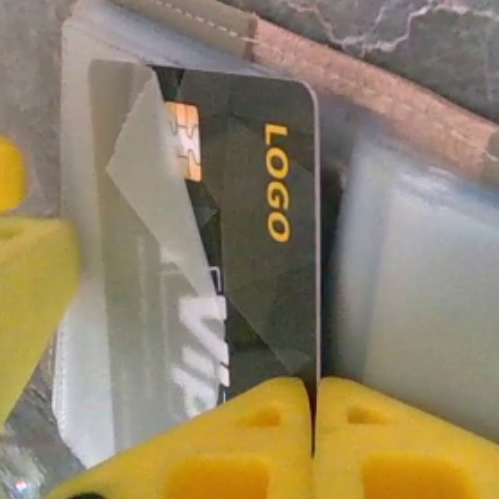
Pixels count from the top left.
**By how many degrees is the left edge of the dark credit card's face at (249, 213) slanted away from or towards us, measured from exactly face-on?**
51 deg away from us

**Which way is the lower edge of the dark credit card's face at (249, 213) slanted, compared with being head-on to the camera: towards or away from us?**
away from us

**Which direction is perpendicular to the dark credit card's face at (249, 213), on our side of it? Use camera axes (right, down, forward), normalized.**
[-0.76, 0.24, -0.61]

